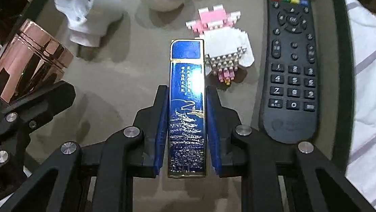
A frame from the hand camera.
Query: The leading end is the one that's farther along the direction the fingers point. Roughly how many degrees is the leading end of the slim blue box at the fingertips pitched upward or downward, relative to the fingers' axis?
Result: 47 degrees up
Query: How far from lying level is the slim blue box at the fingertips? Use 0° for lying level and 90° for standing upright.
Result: 1 degree
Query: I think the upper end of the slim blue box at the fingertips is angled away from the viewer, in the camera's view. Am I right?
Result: Yes
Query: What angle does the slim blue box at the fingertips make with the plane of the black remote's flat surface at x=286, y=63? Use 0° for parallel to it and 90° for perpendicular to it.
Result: 4 degrees
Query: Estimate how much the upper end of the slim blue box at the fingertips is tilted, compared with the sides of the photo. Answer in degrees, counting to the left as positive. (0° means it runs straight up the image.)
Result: -1
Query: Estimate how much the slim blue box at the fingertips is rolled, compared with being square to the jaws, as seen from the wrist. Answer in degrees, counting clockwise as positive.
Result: 1
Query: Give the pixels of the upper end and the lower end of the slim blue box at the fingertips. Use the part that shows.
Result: x=188, y=39 and x=186, y=178
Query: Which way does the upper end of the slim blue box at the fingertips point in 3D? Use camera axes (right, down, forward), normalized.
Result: (0.01, -0.98, 0.18)
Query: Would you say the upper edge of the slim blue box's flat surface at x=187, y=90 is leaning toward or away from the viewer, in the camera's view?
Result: Away
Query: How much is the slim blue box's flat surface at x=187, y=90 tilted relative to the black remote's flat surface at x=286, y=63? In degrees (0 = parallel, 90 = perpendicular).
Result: 9 degrees
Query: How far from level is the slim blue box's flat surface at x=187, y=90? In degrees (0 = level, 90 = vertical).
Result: 9 degrees
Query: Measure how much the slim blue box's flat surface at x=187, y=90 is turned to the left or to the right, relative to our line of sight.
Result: 0 degrees
